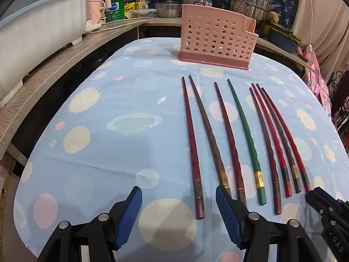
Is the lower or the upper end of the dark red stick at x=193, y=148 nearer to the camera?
The lower end.

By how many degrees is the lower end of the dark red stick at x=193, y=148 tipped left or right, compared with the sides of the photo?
Right by 7 degrees.

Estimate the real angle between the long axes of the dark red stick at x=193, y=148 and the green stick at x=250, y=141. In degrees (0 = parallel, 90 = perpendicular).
6 degrees.

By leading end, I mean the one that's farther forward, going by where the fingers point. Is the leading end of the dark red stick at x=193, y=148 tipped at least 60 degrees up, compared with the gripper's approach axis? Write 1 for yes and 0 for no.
0

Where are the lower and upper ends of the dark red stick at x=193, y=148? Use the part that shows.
x=201, y=219 and x=182, y=77

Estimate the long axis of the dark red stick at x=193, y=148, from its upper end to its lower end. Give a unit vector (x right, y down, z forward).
x=0.04, y=0.77, z=-0.64

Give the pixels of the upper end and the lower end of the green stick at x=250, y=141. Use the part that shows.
x=228, y=79 and x=262, y=205

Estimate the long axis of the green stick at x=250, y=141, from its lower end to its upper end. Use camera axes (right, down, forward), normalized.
x=0.06, y=-0.76, z=0.64

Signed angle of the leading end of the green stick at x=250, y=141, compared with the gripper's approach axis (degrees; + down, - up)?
-41

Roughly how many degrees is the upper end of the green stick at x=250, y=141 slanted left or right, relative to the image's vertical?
Left by 15 degrees.

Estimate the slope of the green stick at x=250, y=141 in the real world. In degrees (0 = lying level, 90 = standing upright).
0 degrees.

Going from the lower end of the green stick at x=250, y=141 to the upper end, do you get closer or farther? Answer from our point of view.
Farther.

